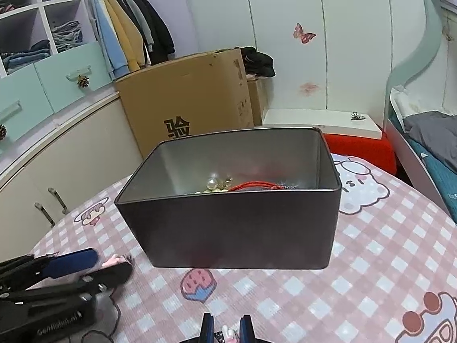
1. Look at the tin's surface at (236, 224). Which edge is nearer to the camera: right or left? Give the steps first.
Normal (right, down, forward): (-0.14, 0.52, -0.84)
Result: The right edge
